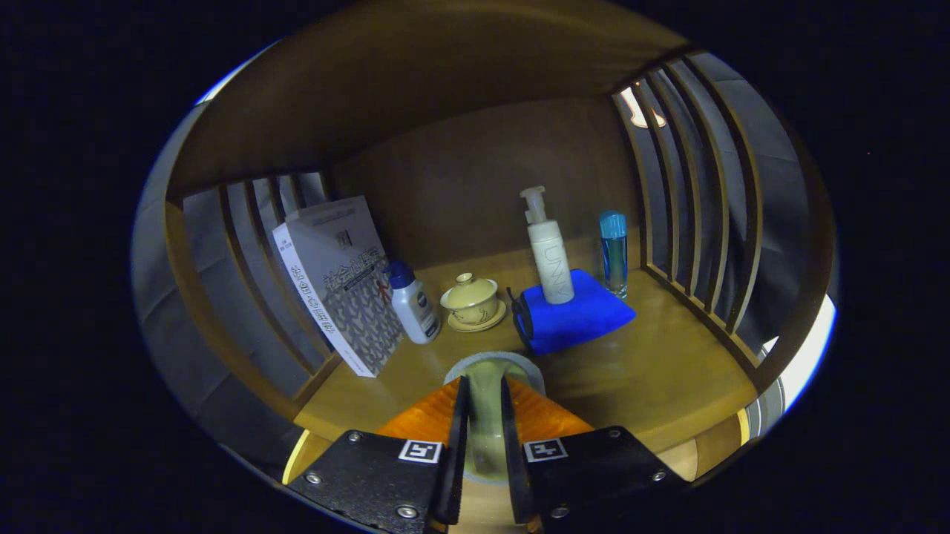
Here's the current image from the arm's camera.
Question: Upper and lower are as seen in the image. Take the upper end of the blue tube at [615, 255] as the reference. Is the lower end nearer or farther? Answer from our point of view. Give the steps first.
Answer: Ends: lower [616, 300]; upper [610, 210]
Axis, upper to lower (right, down, forward): [0.31, 0.87, 0.39]
Result: Farther.

